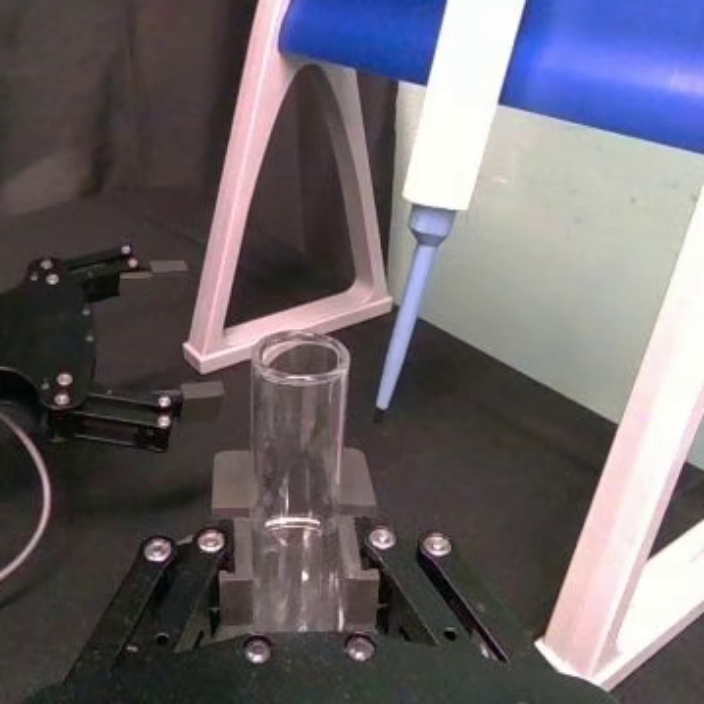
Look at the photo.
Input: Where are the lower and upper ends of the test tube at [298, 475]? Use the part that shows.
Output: [293, 634] and [302, 332]
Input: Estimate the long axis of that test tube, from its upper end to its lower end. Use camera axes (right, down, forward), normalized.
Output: x=-0.05, y=0.95, z=0.30
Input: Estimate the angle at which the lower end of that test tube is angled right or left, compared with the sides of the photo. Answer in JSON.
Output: {"direction": "left", "degrees": 2}
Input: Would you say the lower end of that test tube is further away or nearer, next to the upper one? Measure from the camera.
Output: further away
